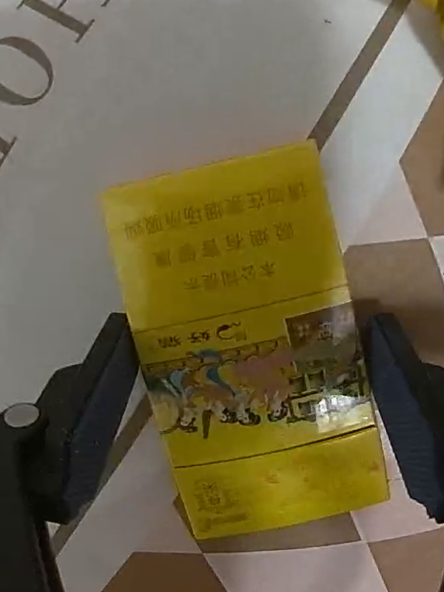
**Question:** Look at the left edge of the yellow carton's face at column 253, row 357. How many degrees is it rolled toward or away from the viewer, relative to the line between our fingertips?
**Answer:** toward by 2 deg

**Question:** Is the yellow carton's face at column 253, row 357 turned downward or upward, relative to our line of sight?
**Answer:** down

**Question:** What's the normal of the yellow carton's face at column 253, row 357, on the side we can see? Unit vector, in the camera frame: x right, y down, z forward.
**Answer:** x=-0.01, y=0.12, z=-0.99

